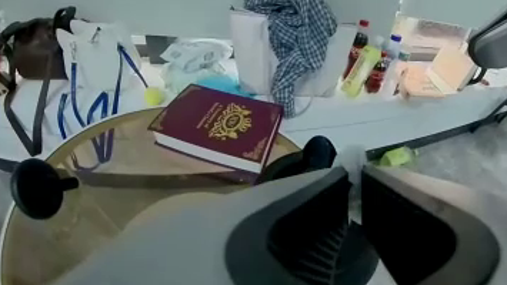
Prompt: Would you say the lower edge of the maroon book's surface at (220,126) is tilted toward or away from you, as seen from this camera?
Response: toward me

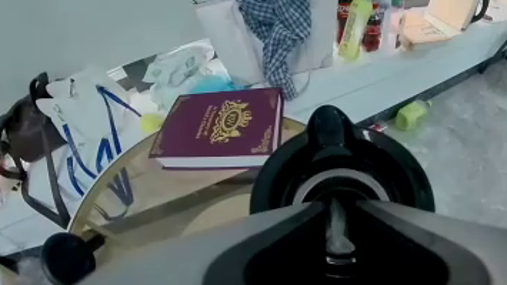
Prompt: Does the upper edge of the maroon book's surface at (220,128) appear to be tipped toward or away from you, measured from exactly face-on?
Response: away from me

